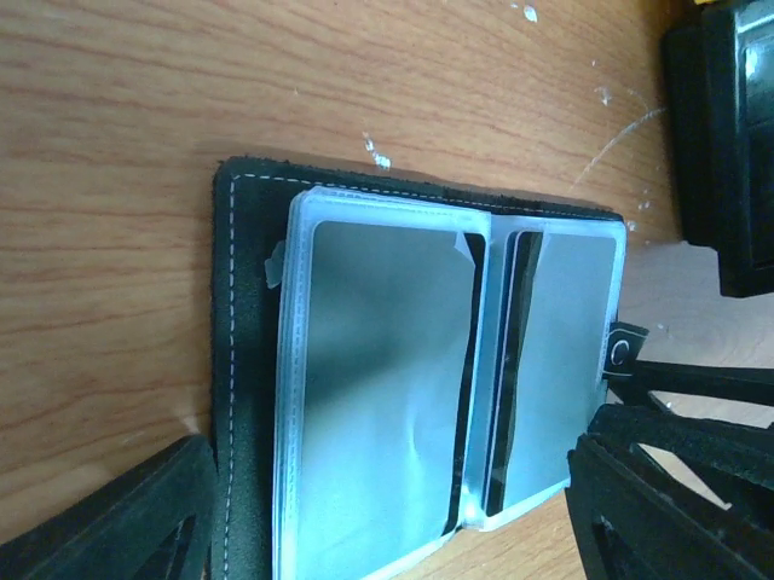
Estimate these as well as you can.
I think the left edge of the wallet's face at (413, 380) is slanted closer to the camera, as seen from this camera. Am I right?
yes
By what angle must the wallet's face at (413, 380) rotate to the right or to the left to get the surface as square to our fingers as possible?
turn it left by 38 degrees
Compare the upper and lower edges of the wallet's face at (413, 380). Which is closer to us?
upper
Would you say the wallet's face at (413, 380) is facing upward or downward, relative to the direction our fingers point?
up
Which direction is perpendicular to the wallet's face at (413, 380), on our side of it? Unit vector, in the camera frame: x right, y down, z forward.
(0.60, 0.16, -0.78)
